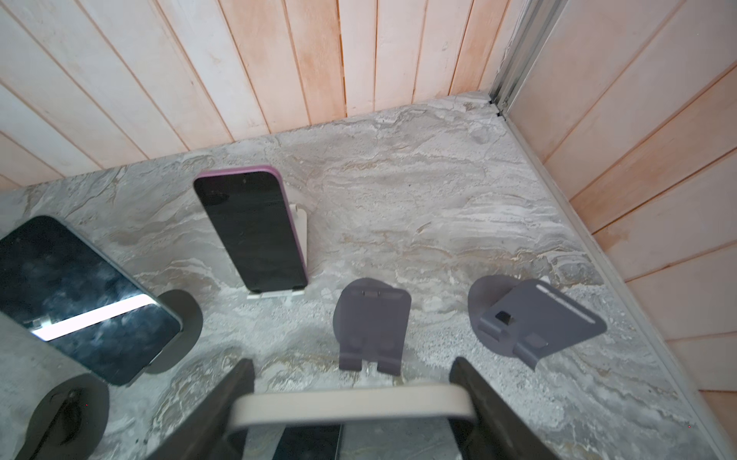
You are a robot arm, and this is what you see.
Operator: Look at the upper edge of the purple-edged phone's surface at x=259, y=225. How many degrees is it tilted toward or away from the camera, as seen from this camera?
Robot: Toward by 42°.
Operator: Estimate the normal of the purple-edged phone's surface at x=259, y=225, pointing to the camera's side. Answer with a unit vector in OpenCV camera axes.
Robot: [0.11, 0.66, -0.74]
